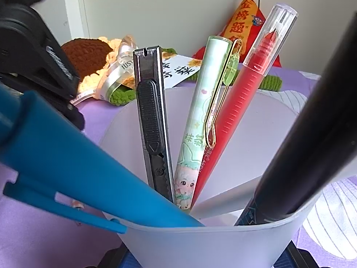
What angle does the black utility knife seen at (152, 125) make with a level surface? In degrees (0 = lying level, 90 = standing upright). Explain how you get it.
Ends: upper (147, 47); lower (162, 203)
Axis, lower to upper (right, down, forward): (-0.10, -0.99, -0.09)
Up: (-0.09, -0.80, -0.59)
Result: 59°
